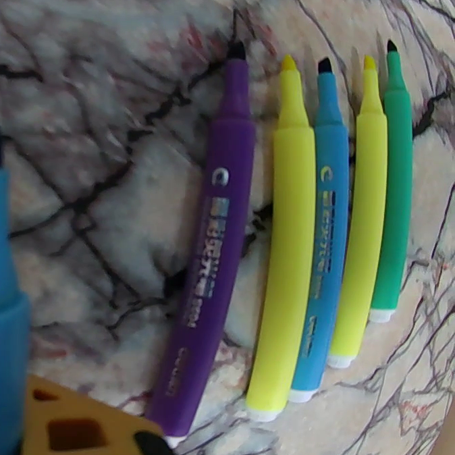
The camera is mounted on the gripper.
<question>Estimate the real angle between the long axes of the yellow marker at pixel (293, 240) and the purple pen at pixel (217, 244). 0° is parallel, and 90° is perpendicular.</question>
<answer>9 degrees</answer>
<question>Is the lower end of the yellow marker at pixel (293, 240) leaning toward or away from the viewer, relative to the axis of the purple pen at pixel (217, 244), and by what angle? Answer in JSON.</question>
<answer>{"direction": "away", "degrees": 6}</answer>
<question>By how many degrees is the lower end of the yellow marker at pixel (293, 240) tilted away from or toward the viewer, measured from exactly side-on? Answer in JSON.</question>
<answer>{"direction": "away", "degrees": 3}</answer>
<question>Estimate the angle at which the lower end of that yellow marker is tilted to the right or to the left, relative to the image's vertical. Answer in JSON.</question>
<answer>{"direction": "left", "degrees": 4}</answer>
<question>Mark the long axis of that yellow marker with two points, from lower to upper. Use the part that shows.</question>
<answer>(261, 420) and (288, 55)</answer>
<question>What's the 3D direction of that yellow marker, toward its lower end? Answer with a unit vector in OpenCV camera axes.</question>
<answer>x=-0.03, y=1.00, z=0.02</answer>
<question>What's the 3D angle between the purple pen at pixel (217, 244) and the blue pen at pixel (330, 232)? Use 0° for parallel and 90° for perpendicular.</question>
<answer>8 degrees</answer>
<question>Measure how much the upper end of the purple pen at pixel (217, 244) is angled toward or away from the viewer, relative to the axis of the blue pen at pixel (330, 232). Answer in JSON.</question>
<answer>{"direction": "away", "degrees": 4}</answer>
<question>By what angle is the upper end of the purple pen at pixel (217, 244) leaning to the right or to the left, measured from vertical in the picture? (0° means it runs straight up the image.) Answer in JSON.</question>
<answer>{"direction": "right", "degrees": 11}</answer>
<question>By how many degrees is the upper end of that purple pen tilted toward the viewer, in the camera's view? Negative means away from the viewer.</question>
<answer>-2</answer>
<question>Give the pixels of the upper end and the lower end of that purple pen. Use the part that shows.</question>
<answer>(238, 42) and (162, 435)</answer>
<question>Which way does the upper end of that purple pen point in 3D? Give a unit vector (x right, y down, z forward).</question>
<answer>x=0.15, y=-0.99, z=0.07</answer>
